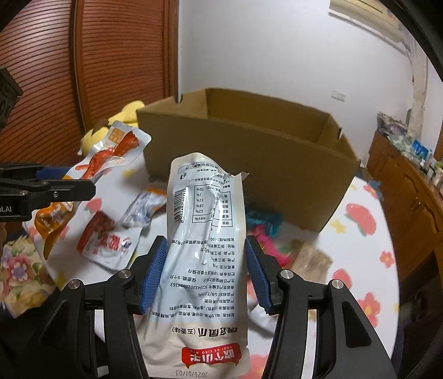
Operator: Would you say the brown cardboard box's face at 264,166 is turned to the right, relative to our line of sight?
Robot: no
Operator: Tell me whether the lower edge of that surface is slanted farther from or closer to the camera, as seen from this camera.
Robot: farther
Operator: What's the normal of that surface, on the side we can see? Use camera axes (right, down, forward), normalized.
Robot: (-0.39, 0.61, -0.69)
